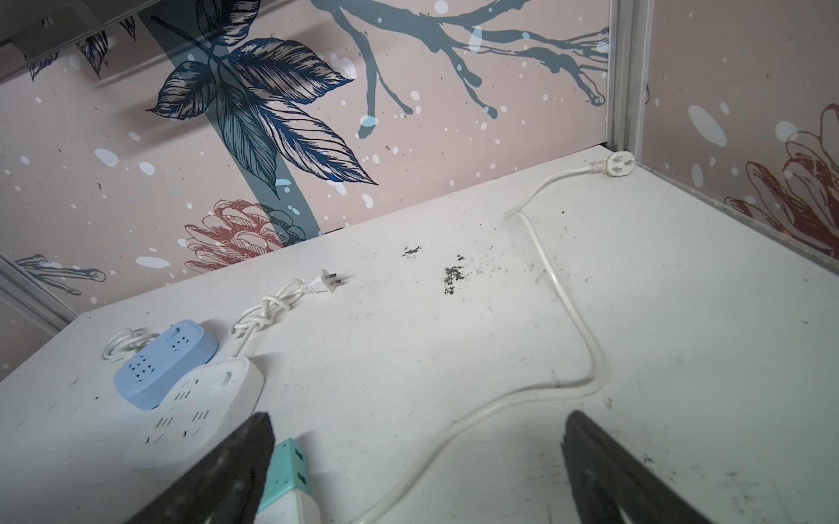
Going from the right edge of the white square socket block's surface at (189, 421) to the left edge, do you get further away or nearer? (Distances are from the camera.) further away
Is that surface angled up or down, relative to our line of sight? up
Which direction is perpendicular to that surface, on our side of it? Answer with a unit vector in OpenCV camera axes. (-0.30, -0.77, -0.57)
